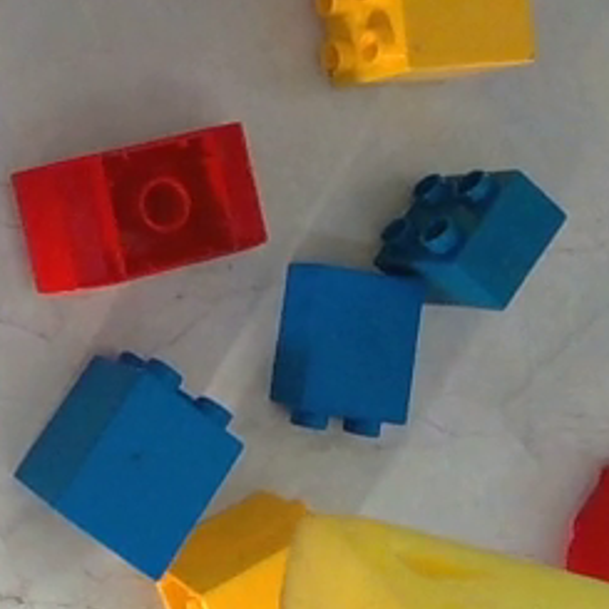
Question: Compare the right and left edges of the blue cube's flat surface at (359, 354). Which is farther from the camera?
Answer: the right edge

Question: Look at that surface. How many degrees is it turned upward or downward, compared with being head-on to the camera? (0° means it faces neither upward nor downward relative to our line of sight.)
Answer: downward by 6 degrees

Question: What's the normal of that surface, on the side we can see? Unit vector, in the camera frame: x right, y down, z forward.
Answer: [0.51, 0.04, -0.86]

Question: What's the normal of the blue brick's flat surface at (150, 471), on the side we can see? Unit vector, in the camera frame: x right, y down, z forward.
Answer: [0.54, 0.04, -0.84]

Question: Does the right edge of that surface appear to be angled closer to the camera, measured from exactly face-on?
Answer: no

